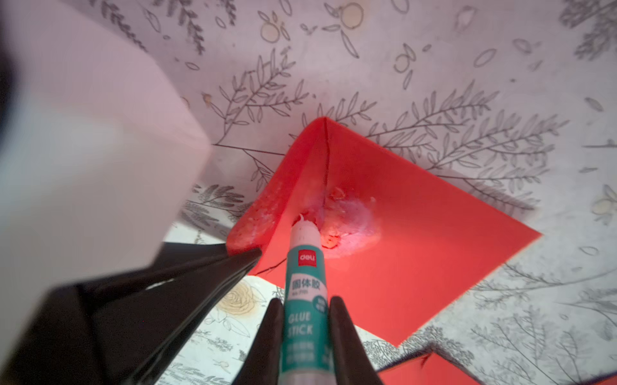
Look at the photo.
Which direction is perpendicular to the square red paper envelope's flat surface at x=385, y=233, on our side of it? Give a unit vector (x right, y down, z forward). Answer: [-0.04, 0.47, -0.88]
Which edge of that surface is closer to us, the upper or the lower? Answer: Upper.
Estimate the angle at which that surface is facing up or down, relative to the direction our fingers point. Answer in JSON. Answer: {"direction": "down", "degrees": 1}
